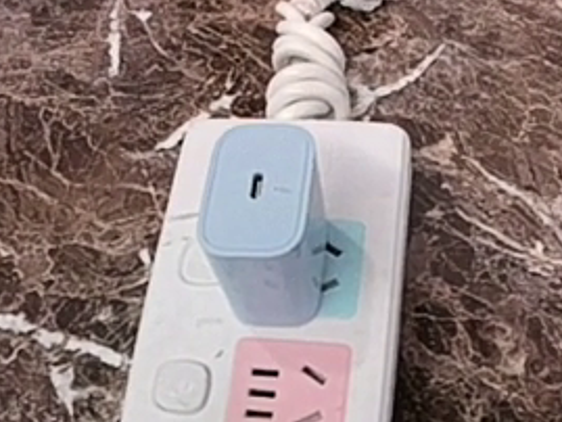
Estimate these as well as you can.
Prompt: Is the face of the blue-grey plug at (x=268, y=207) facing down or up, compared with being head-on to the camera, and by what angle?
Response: 34 deg up

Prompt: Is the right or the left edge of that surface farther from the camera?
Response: The left edge

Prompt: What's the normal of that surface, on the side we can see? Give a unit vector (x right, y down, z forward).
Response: [-0.14, -0.55, -0.82]

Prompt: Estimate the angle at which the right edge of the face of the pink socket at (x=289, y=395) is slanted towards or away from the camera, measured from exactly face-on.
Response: 8 deg towards the camera

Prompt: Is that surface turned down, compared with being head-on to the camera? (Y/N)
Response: N

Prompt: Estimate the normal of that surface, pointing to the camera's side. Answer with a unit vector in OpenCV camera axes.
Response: [-0.13, -0.55, -0.82]

